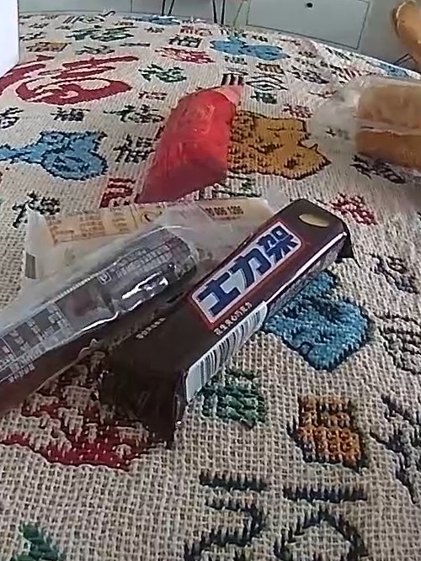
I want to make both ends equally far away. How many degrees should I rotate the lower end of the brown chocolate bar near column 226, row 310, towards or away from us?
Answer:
Turn it away from us by 35°.
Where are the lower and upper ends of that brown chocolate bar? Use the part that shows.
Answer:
column 125, row 417 and column 327, row 206
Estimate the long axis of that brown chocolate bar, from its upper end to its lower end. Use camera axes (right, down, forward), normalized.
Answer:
x=-0.60, y=0.59, z=-0.55
